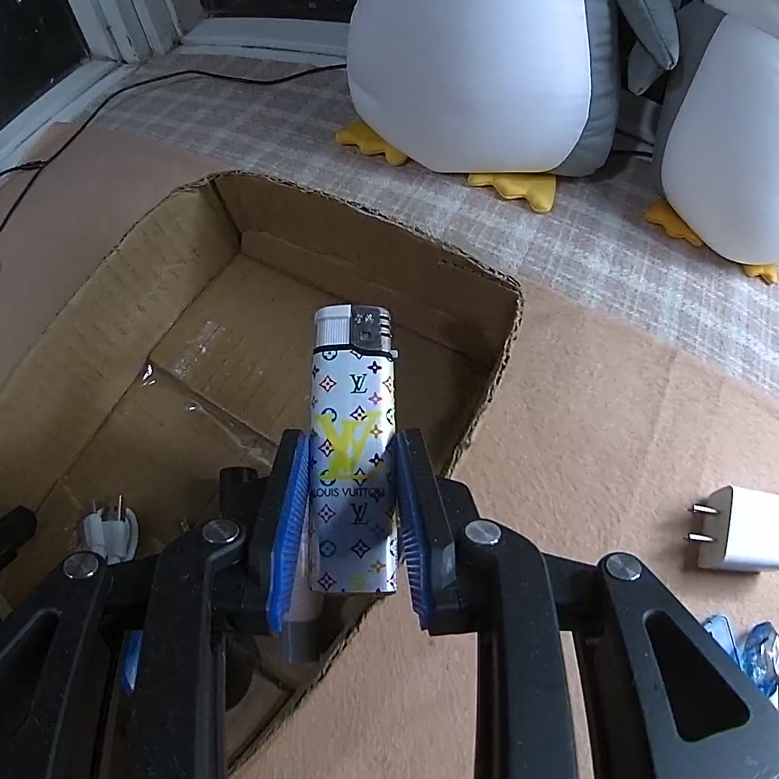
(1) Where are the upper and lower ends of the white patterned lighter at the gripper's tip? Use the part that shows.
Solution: [355, 305] and [350, 593]
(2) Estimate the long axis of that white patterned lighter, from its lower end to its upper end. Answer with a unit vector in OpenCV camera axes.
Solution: (0.00, -0.98, 0.18)
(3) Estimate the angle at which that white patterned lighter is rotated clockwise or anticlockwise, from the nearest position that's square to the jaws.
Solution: clockwise by 1°
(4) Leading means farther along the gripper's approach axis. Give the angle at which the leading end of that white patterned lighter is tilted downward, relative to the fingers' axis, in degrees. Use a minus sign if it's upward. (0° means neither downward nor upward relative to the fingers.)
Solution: -56
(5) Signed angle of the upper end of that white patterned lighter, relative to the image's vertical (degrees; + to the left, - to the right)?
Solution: -1
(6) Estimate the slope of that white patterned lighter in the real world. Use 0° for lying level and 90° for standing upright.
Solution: 13°
